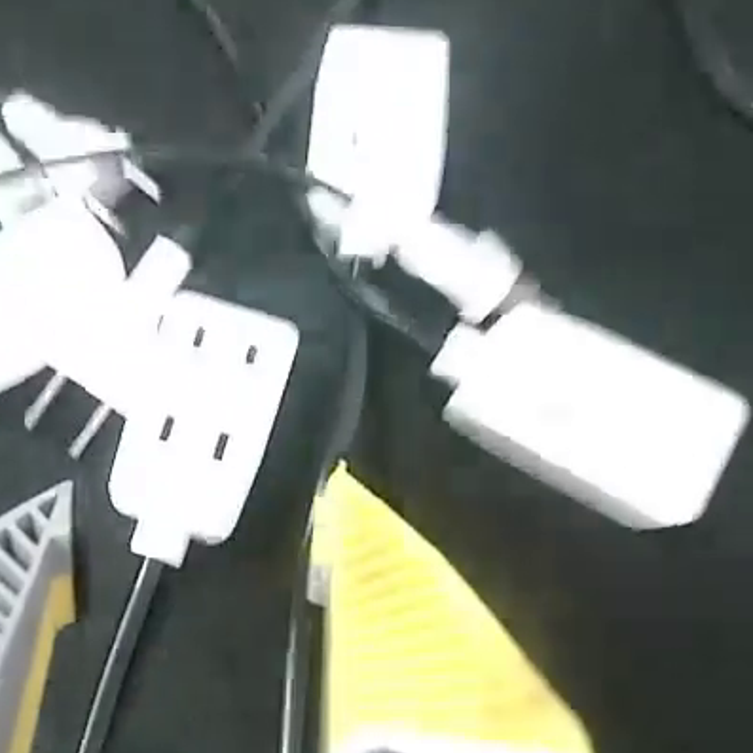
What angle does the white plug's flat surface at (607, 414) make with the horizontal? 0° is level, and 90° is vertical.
11°

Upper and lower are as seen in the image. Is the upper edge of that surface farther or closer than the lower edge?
Farther

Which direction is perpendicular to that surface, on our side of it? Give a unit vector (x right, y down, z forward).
(0.05, -0.39, -0.92)

